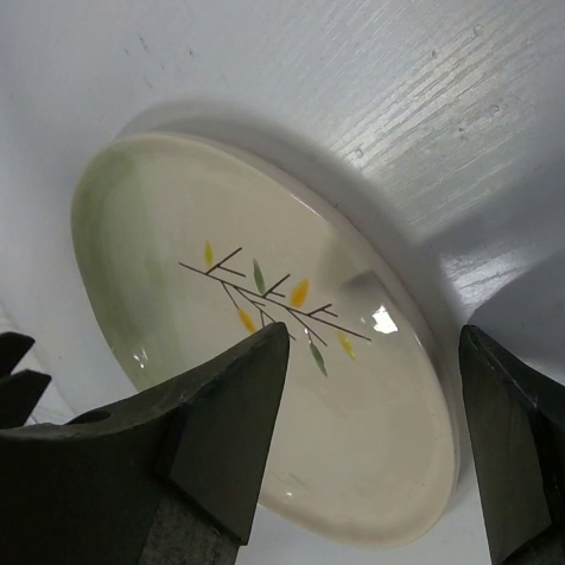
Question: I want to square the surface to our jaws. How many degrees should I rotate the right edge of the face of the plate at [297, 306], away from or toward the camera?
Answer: Turn it away from the camera by 27 degrees.

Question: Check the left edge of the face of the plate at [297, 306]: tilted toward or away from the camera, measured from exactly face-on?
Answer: Away.

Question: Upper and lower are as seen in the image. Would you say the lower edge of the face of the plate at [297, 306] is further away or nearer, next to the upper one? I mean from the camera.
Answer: Further away.

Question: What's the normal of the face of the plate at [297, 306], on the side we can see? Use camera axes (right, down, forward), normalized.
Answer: (-0.62, 0.48, -0.62)

